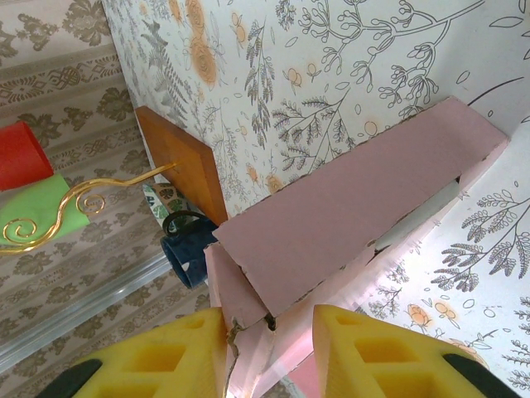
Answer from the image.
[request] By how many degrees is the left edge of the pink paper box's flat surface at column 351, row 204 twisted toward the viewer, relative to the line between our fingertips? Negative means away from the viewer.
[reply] 8
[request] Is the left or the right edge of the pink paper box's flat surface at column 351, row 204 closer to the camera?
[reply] left
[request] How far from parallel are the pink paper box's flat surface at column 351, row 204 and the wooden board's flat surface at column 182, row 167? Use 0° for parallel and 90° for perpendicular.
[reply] 89°
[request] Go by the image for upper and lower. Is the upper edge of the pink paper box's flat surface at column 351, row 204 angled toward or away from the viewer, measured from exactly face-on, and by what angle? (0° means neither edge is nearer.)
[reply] away by 36°
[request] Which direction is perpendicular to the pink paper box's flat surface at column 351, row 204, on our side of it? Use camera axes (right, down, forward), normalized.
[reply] x=0.12, y=-0.56, z=-0.82
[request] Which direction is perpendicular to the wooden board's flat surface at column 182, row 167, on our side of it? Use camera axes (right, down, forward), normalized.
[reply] x=-0.77, y=0.46, z=-0.45
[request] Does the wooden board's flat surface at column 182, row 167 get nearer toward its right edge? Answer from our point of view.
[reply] yes
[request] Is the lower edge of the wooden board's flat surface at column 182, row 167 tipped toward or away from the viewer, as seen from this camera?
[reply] away
